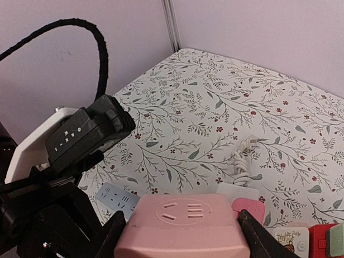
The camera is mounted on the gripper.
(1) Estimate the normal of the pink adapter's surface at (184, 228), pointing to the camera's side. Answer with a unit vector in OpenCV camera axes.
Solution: x=-0.03, y=-1.00, z=-0.08
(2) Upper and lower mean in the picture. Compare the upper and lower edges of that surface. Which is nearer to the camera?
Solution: the lower edge
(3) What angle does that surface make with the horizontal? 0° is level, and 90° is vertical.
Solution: 44°
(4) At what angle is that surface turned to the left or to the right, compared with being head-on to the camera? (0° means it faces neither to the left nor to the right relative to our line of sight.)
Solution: 2° to the left
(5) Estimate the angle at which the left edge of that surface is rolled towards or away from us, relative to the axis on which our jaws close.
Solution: 0°
